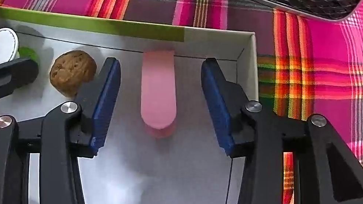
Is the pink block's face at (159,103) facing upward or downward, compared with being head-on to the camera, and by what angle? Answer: up by 13°
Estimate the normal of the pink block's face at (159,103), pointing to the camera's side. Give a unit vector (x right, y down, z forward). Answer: (0.00, -0.23, -0.97)
